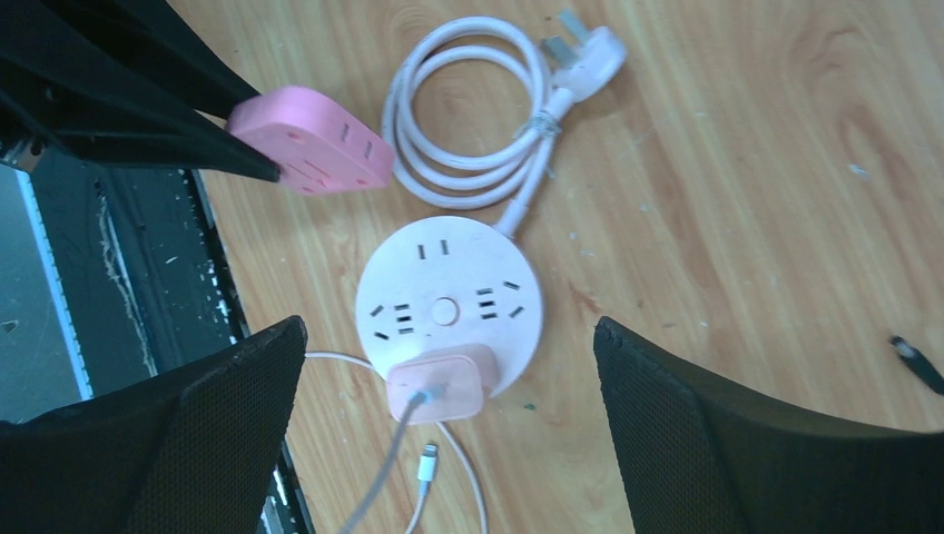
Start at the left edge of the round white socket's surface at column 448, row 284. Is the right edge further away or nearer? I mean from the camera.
nearer
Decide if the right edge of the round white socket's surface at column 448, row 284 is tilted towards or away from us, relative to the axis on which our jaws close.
towards us
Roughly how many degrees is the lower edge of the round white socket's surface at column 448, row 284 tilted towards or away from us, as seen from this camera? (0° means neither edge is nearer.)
away from us by 2 degrees
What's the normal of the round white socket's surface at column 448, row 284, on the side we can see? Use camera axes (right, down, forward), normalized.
[-0.20, -0.01, -0.98]
